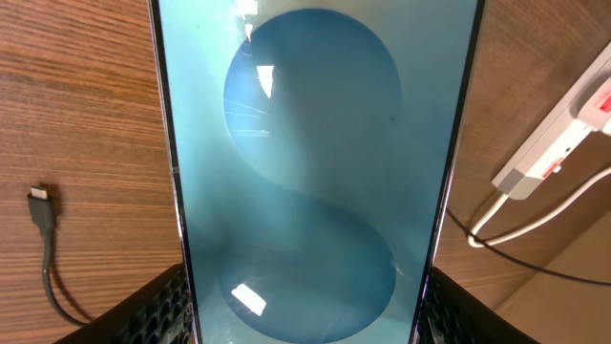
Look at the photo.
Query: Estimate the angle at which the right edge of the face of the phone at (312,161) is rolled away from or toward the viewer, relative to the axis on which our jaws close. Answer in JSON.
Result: {"direction": "toward", "degrees": 1}
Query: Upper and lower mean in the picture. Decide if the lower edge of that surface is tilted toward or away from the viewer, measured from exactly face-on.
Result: away
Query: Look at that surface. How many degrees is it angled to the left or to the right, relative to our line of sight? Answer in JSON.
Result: {"direction": "none", "degrees": 0}
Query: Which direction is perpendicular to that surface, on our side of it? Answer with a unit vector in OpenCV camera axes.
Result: x=-0.02, y=0.36, z=-0.93
